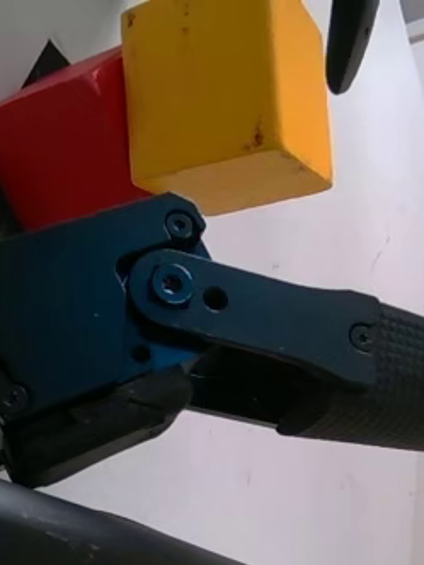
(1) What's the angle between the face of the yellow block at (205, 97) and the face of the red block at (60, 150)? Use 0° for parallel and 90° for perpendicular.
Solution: 36 deg
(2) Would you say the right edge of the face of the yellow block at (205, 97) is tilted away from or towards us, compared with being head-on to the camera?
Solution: Towards
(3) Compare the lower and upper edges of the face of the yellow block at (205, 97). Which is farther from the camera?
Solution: Upper
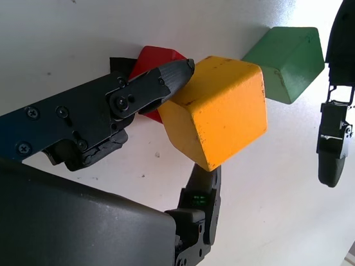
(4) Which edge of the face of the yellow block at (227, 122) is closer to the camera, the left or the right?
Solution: Left
